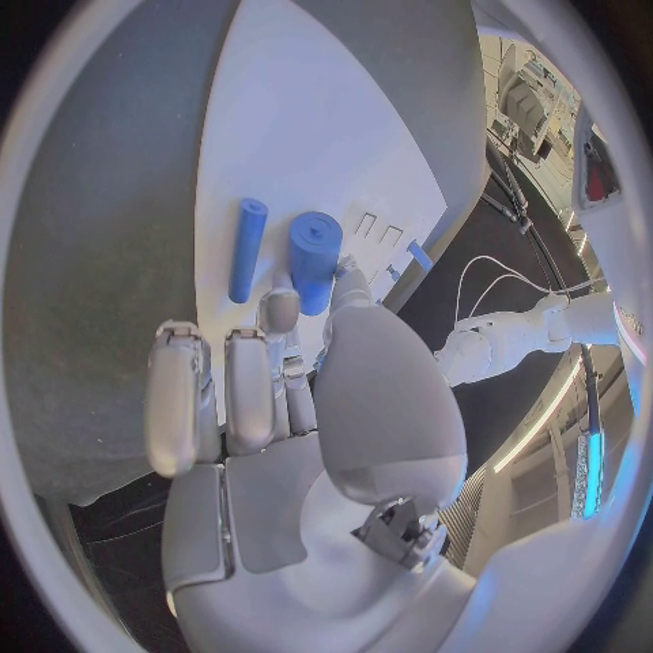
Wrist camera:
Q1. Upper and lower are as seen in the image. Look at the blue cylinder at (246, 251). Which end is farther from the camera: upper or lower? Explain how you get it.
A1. Ends: lower (237, 303); upper (257, 200)
Axis, upper to lower (right, down, forward): x=-0.45, y=0.63, z=0.63
Result: lower

